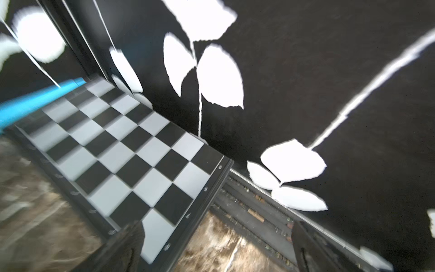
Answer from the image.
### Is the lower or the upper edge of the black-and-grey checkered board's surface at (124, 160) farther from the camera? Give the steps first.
Normal (right, down, forward): (0.07, -0.59, -0.80)
Result: upper

